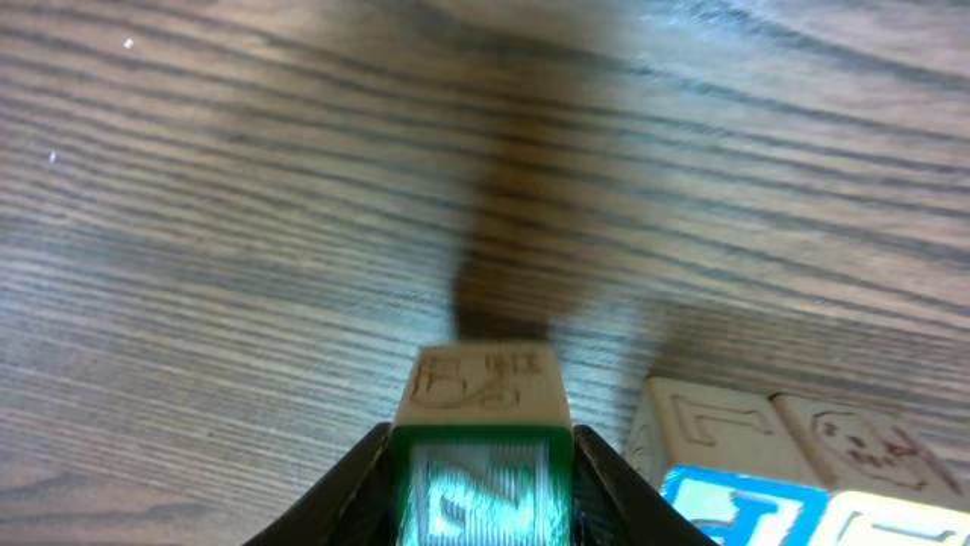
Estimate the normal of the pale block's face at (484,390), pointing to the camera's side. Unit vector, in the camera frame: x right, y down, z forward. x=-0.01, y=-0.97, z=-0.23
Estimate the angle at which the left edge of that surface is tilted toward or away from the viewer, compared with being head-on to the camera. Away from the viewer by 1 degree
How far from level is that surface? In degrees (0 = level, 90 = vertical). 82 degrees
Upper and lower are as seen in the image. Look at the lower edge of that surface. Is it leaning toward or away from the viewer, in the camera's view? Toward the viewer
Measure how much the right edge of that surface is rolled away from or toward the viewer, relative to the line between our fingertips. Toward the viewer by 1 degree
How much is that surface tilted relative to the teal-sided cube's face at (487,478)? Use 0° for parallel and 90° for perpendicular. 81 degrees
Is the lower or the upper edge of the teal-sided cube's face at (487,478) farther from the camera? The lower edge
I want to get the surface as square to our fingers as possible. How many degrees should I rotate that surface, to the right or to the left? Turn it to the right by 1 degree
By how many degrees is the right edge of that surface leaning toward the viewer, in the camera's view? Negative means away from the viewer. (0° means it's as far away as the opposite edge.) 1
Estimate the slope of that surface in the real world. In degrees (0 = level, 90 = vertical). 18 degrees
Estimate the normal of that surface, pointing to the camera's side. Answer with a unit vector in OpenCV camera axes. x=-0.01, y=0.08, z=-1.00
